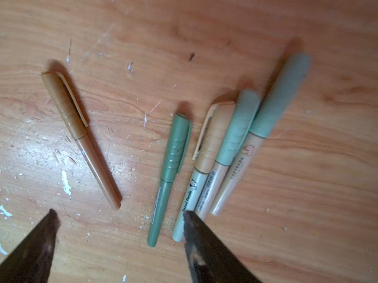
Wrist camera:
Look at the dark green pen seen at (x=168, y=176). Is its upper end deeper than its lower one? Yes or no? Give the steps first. Ends: upper (x=185, y=115); lower (x=149, y=245)
Axis, lower to upper (right, down, forward): [0.28, -0.89, -0.37]
Result: no
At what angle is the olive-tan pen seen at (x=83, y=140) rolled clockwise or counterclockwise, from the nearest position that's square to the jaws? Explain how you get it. Ends: upper (x=47, y=70); lower (x=119, y=208)
Axis, lower to upper (right, down, forward): [-0.27, -0.83, -0.49]
Fingers: [-0.32, -0.54, 0.78]
Result: 24 degrees counterclockwise
